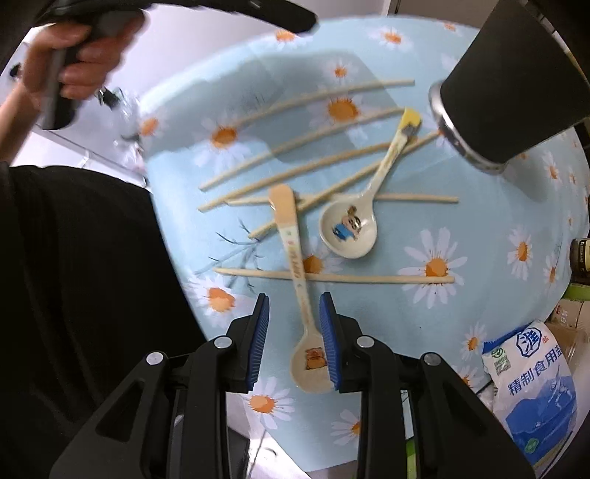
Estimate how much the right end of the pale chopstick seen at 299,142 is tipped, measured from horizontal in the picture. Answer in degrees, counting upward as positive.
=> 21
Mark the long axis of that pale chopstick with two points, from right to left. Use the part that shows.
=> 404,109 and 200,189
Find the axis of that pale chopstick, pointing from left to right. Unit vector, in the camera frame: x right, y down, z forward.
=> [0.91, -0.41, -0.02]
